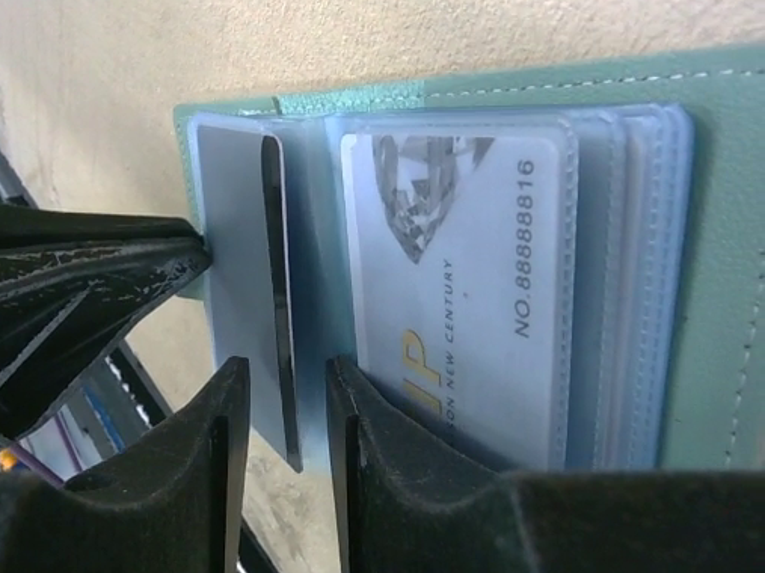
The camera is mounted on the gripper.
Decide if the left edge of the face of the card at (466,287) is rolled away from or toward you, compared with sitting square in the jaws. away
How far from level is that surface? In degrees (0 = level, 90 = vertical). 4 degrees
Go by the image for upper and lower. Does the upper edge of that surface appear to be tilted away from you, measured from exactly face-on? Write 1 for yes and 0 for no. 0
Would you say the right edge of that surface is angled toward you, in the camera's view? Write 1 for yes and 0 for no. 1
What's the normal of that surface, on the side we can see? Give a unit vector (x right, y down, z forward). x=-0.76, y=0.25, z=-0.60
